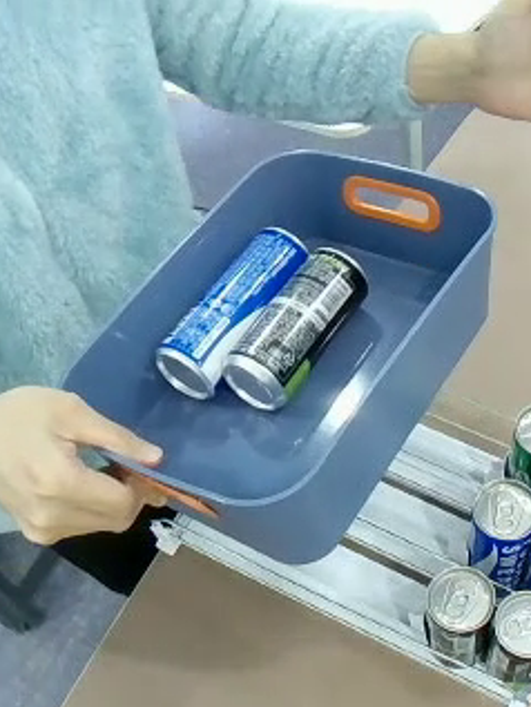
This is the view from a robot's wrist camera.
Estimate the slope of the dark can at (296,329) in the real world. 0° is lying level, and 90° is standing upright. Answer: 4 deg
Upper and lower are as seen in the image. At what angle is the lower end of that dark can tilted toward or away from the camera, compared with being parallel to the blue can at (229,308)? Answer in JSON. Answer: {"direction": "away", "degrees": 2}
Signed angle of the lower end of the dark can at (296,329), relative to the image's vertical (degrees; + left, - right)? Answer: 37
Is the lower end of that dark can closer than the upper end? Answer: yes
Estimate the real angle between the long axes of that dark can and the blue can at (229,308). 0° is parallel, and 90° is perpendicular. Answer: 2 deg
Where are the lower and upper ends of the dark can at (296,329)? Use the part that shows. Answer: (244,400) and (350,259)
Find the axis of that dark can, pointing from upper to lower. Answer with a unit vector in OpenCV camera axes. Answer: x=-0.56, y=0.75, z=-0.35
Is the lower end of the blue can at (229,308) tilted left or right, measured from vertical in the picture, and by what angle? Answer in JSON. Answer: {"direction": "left", "degrees": 38}
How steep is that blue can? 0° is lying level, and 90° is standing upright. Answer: 2 deg
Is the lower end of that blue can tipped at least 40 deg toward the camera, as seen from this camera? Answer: no
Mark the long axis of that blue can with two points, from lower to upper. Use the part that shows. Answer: (170,384) and (289,233)
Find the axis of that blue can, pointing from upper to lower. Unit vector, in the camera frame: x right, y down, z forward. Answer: x=-0.54, y=0.75, z=-0.38
